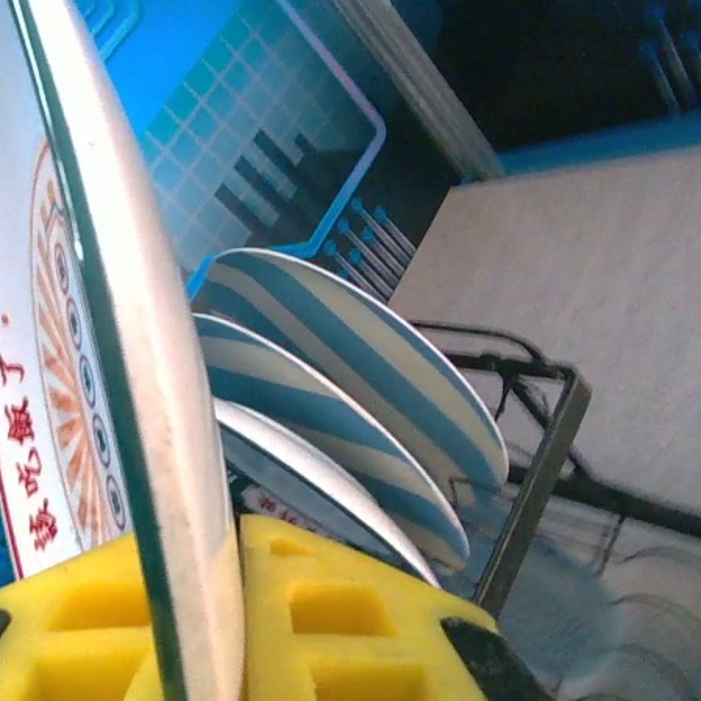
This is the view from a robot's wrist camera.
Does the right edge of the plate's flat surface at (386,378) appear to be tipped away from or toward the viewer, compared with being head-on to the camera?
toward
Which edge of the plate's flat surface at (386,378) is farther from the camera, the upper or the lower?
lower
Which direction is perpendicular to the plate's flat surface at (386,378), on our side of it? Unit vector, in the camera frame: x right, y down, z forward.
[-0.59, 0.68, -0.43]
